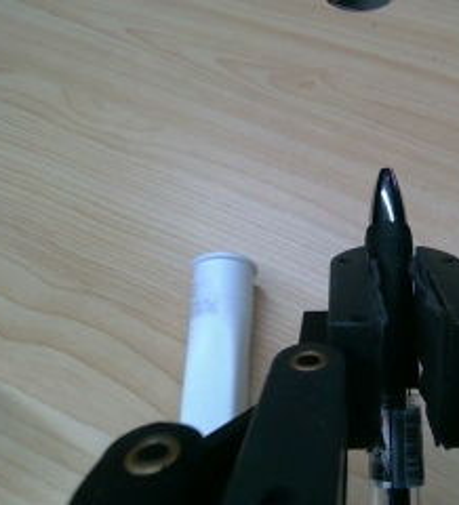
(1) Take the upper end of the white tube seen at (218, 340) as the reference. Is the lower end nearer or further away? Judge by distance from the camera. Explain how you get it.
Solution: Ends: lower (209, 434); upper (227, 253)
Axis, upper to lower (right, down, forward): [-0.09, 0.90, -0.44]
Result: nearer
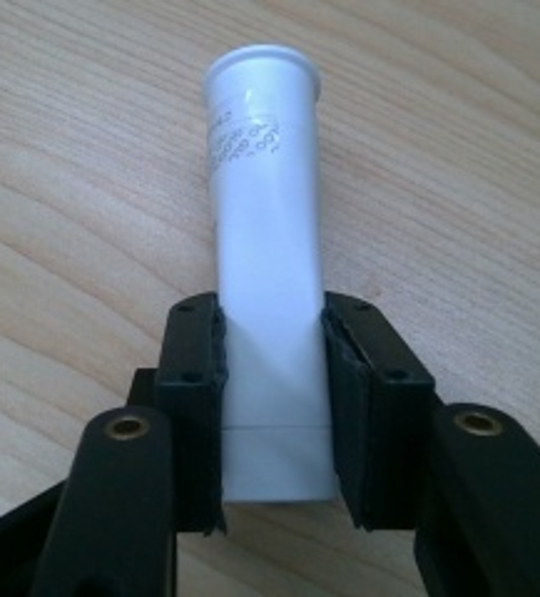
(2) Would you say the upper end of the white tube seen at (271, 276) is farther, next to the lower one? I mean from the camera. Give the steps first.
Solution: Ends: upper (263, 45); lower (278, 500)
Axis, lower to upper (right, down, forward): [-0.03, -0.97, 0.22]
Result: yes
